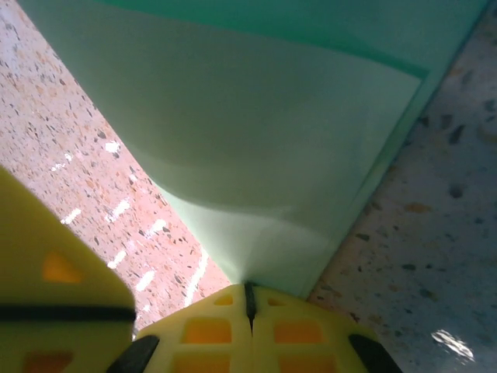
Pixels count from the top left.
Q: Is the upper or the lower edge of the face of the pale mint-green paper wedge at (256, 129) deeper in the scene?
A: the lower edge
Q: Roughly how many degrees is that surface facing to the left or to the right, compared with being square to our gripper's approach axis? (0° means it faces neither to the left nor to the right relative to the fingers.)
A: 33° to the left
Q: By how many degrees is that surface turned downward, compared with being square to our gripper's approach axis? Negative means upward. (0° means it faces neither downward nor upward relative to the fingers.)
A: 9
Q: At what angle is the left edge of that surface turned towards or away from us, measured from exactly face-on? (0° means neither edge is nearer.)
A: 34° away from us
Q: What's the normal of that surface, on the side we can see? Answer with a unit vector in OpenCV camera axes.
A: (-0.54, 0.48, -0.69)
